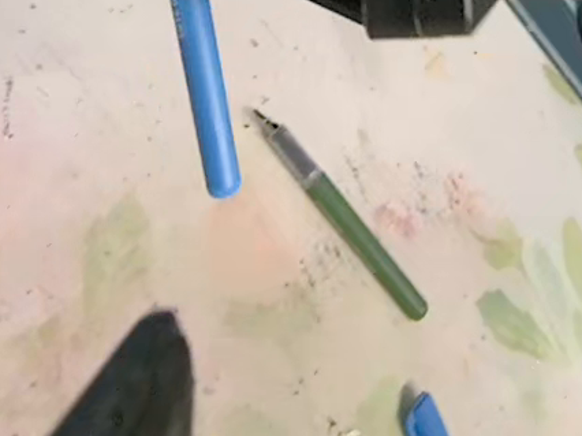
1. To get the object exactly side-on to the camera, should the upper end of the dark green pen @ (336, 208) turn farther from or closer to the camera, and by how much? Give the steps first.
Ends: upper (253, 106); lower (423, 317)
Axis, lower to upper (right, down, forward): (-0.68, -0.73, -0.08)
Result: turn it 6 deg farther from the camera
